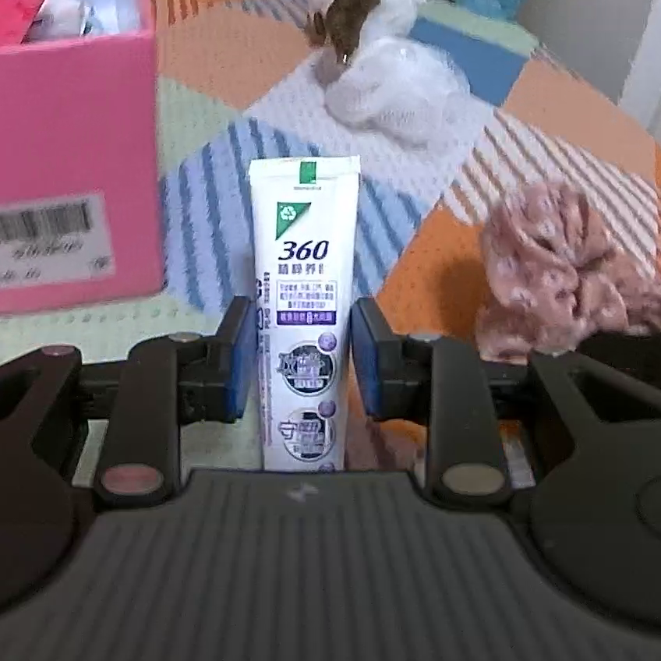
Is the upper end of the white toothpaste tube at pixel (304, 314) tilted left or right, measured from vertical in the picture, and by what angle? 0°
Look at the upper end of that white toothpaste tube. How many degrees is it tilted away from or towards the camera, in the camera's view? towards by 20°
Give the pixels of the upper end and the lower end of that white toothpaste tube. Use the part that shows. (305, 156) and (302, 471)
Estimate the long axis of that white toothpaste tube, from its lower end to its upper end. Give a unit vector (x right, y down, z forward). x=0.02, y=-0.94, z=-0.34
